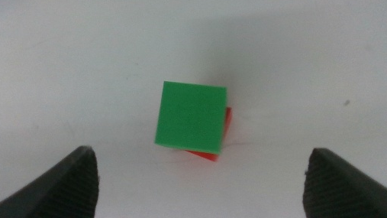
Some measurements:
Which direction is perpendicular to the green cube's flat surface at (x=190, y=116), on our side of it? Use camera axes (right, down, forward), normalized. [-0.12, -0.12, -0.98]
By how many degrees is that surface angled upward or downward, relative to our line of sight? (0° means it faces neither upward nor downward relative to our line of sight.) 6 degrees up.
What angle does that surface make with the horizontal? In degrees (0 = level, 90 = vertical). 2 degrees.
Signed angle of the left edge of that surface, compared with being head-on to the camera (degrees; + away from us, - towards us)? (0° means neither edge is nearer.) 8
